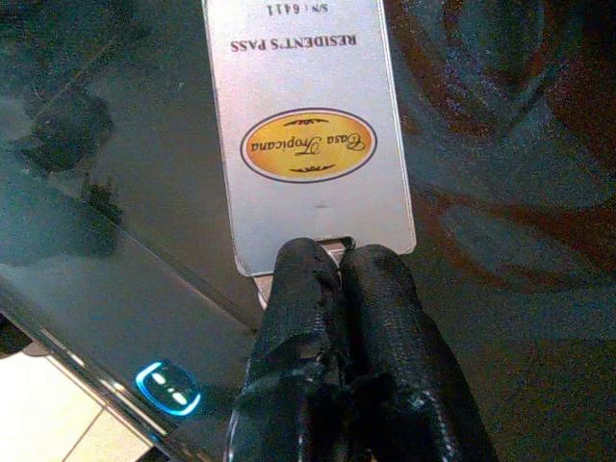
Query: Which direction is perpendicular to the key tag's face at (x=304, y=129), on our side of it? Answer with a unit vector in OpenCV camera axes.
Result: [0.10, -0.07, -0.99]
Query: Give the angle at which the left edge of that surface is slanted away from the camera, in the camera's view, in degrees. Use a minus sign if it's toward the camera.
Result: -6
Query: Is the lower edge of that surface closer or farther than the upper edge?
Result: Closer.
